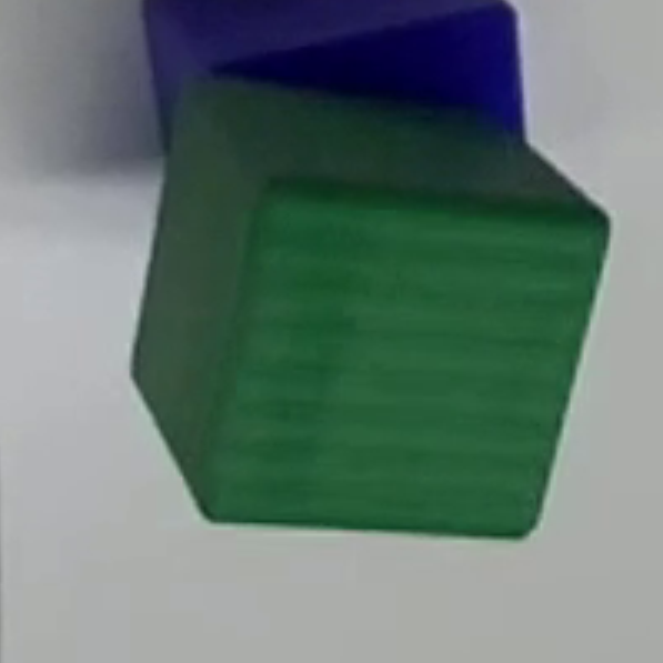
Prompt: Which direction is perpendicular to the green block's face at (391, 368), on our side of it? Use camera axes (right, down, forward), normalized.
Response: [0.22, 0.42, -0.88]

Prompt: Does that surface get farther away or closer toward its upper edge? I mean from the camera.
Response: Closer

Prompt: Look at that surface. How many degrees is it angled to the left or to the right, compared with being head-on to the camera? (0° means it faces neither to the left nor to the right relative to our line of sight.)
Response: 15 degrees right

